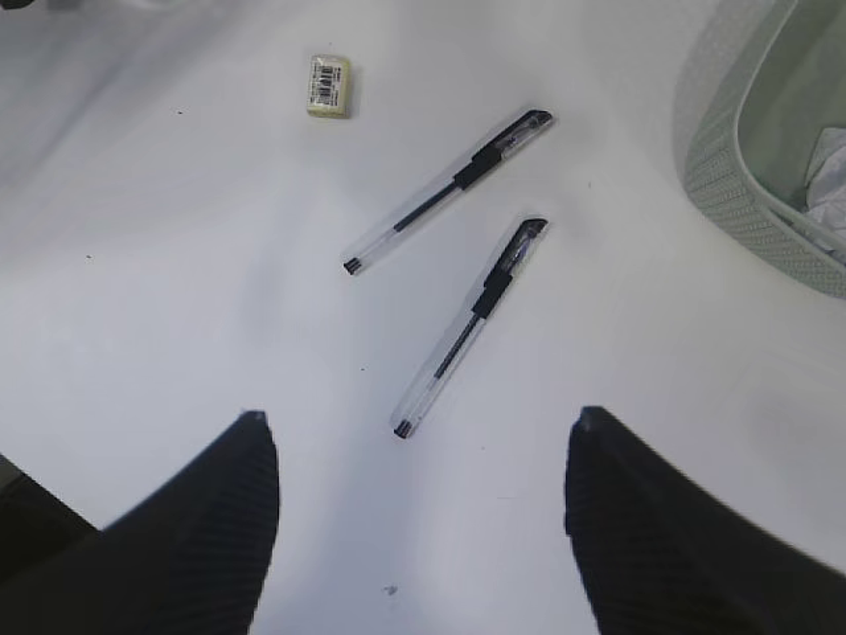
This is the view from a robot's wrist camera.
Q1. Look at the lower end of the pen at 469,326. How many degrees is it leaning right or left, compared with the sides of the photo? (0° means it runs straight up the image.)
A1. 34° left

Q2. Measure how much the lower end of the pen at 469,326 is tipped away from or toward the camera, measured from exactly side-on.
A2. 0°

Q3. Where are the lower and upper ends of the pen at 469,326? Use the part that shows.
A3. 397,434 and 541,218

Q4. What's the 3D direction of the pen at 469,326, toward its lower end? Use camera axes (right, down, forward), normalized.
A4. (-0.56, 0.83, 0.03)

